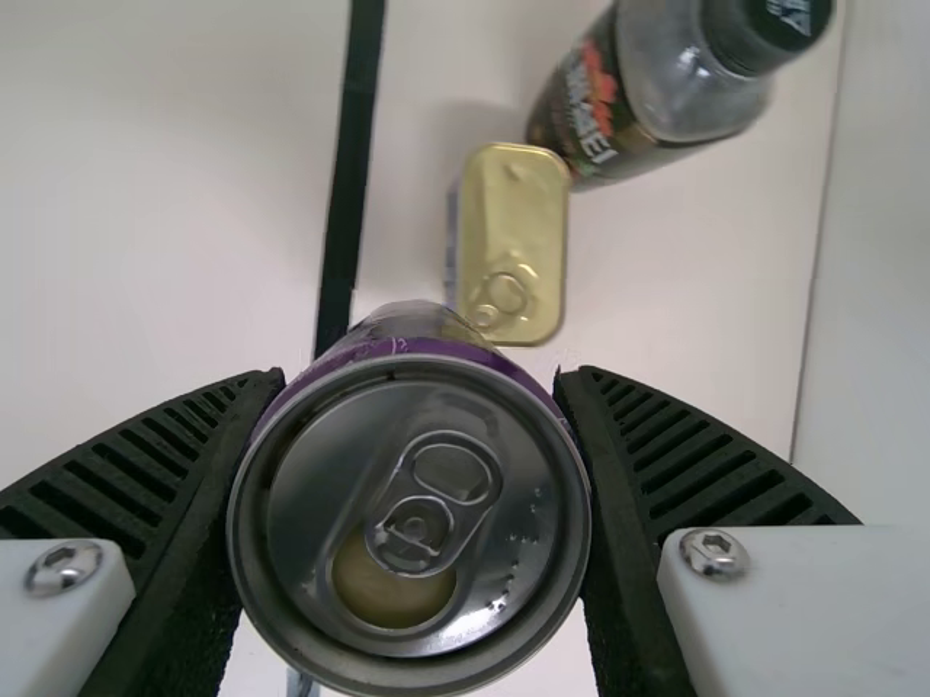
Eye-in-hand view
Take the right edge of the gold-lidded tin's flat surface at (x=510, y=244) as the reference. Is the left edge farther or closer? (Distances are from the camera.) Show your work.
Normal (right, down, forward): [0.18, 0.07, -0.98]
Result: closer
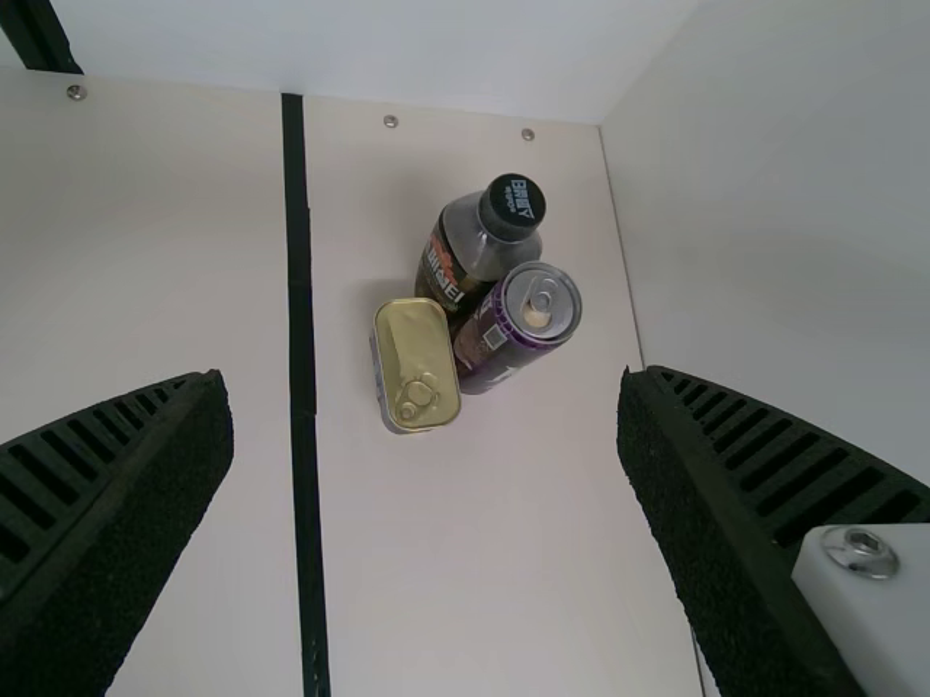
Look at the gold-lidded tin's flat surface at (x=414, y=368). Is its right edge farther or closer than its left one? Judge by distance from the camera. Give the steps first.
Normal (right, down, forward): [0.24, -0.25, -0.94]
Result: farther
